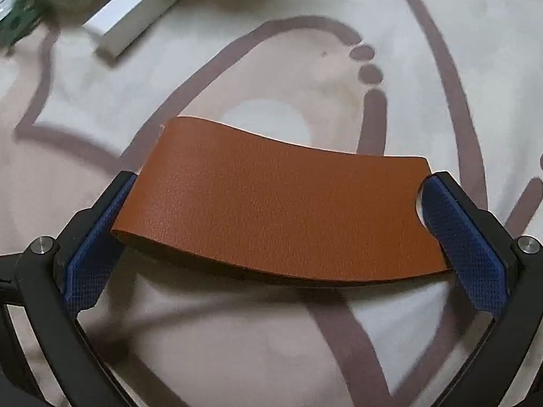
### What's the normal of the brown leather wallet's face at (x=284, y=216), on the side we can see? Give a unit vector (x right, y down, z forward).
x=0.24, y=-0.39, z=-0.89

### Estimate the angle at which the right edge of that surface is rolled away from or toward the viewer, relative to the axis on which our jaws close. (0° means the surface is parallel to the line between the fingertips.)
16° away from the viewer

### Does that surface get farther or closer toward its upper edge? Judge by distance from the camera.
farther

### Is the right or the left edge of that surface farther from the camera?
the right edge

